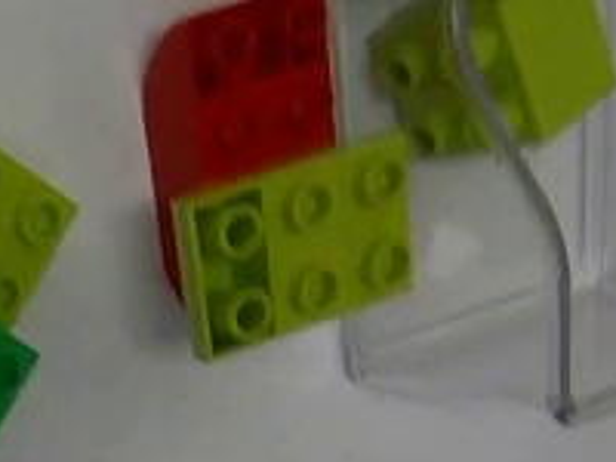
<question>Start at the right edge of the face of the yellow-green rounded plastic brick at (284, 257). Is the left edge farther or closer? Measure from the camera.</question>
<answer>Closer</answer>
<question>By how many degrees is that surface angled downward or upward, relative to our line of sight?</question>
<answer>4 deg downward</answer>
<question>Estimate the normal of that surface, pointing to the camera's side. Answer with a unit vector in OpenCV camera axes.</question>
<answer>(0.56, 0.04, -0.82)</answer>
